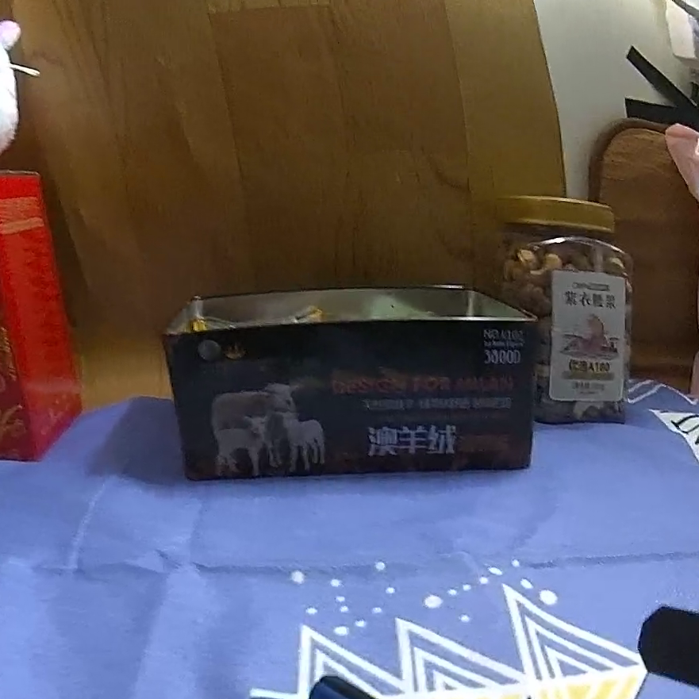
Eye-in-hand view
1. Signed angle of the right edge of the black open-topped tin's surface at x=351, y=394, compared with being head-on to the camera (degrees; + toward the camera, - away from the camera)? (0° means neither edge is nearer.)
-7
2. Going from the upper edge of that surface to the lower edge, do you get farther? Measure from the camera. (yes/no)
Yes
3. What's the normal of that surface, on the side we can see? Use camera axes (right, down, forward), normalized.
(0.12, 0.22, -0.97)
